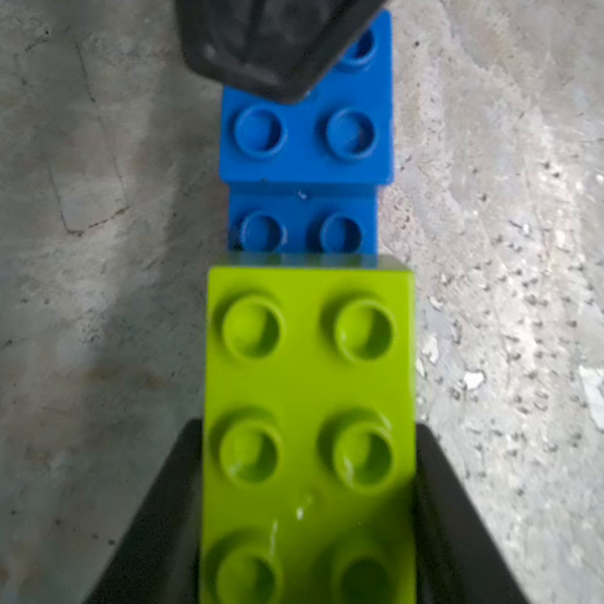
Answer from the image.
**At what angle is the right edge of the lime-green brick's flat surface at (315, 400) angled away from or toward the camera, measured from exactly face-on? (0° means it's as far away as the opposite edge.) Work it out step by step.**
Normal (right, down, forward): x=0.01, y=0.14, z=-0.99
Result: away by 2°

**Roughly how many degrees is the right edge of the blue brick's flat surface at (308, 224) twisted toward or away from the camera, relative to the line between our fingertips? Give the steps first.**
Normal (right, down, forward): x=0.06, y=0.04, z=-1.00
Line between the fingertips: x=1.00, y=0.00, z=0.00
Result: away by 3°

